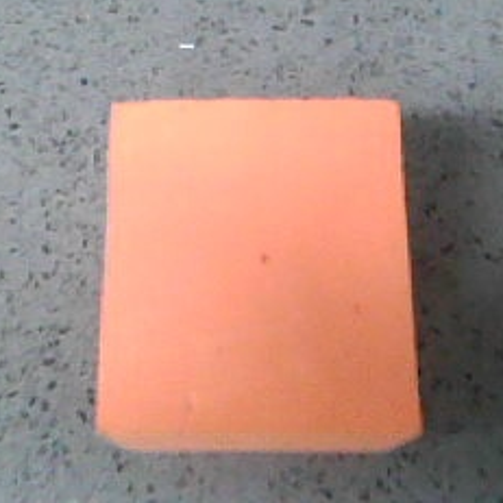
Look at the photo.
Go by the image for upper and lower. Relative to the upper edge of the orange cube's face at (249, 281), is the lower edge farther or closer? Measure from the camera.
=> closer
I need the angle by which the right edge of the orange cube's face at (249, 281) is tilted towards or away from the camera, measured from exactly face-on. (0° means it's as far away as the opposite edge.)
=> away from the camera by 1°
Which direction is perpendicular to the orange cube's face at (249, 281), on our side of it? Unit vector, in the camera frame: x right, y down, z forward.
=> (0.01, -0.24, -0.97)
